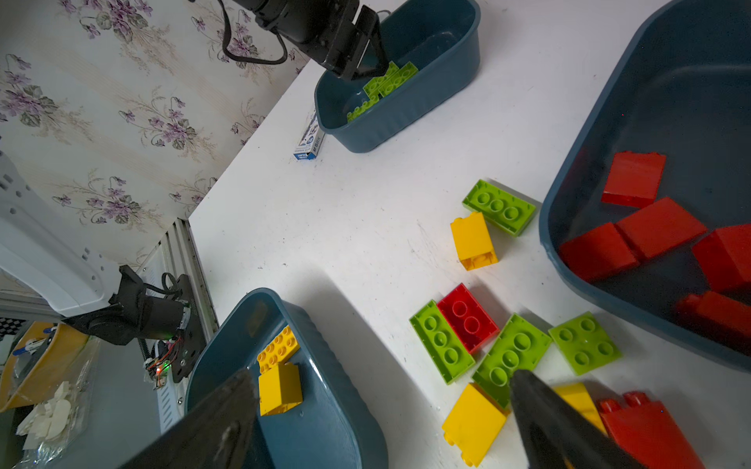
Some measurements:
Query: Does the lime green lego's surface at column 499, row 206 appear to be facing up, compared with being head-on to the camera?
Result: yes
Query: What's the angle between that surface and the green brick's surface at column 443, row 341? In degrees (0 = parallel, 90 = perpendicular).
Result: 2°
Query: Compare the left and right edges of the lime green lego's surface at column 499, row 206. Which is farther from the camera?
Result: the left edge
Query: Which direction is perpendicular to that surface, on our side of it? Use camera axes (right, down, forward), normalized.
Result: [-0.54, -0.33, -0.78]
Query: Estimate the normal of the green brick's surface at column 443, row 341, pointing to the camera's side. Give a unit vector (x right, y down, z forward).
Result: [-0.53, -0.36, -0.77]
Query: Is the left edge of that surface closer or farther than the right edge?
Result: farther
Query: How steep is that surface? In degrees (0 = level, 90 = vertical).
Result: 3°
